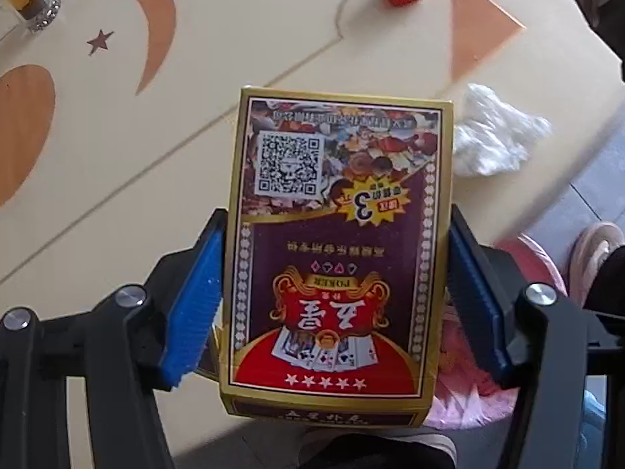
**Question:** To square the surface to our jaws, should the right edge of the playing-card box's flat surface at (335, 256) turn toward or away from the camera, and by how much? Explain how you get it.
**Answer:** Normal (right, down, forward): [-0.06, 0.06, -1.00]
Line between the fingertips: [1.00, 0.01, -0.05]
Result: turn it away from the camera by 1 degree

